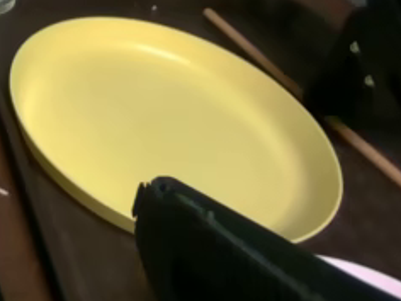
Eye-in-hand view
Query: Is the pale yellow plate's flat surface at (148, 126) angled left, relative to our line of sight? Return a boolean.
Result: False
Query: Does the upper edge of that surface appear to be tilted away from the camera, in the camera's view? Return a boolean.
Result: True
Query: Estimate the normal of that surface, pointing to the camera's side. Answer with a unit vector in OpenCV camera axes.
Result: [0.40, -0.67, -0.63]
